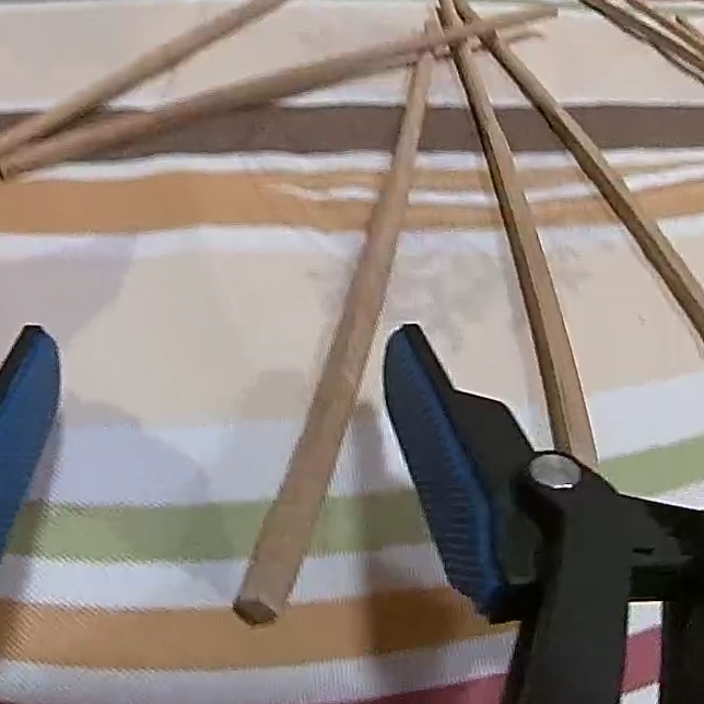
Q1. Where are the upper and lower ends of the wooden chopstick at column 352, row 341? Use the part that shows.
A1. column 429, row 48 and column 253, row 625

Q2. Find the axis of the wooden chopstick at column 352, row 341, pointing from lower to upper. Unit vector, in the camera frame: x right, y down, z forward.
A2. x=0.22, y=-0.77, z=0.60

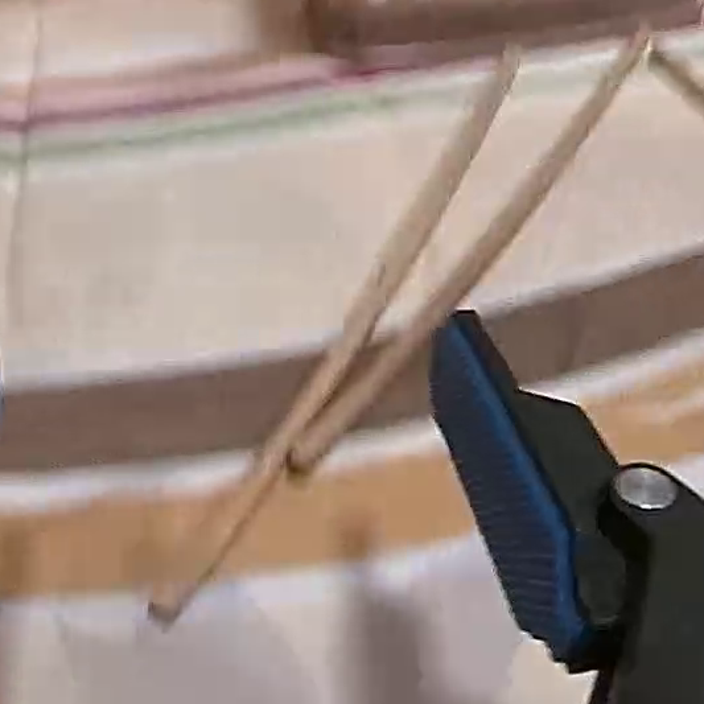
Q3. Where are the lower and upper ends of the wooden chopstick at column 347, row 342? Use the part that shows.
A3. column 156, row 619 and column 515, row 48

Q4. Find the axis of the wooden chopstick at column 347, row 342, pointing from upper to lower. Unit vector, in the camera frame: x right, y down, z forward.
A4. x=-0.43, y=0.70, z=-0.57

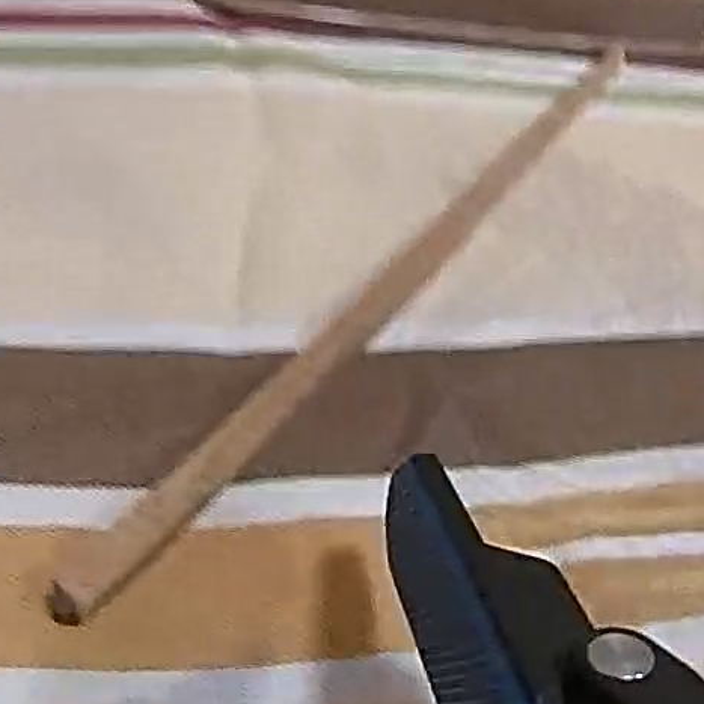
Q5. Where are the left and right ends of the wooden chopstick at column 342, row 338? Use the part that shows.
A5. column 48, row 612 and column 619, row 47

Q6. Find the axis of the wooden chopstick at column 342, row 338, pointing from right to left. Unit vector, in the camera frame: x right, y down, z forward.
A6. x=-0.53, y=0.54, z=-0.65

